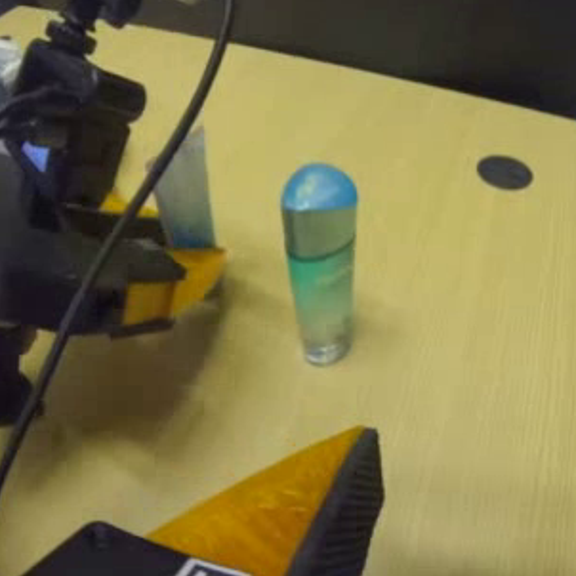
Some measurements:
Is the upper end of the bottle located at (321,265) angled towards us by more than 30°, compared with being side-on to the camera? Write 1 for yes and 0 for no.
1
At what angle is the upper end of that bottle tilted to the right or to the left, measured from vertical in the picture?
4° to the left.
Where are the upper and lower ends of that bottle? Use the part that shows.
(316,164) and (330,365)
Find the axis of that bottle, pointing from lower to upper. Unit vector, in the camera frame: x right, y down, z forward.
[-0.08, -0.63, -0.77]
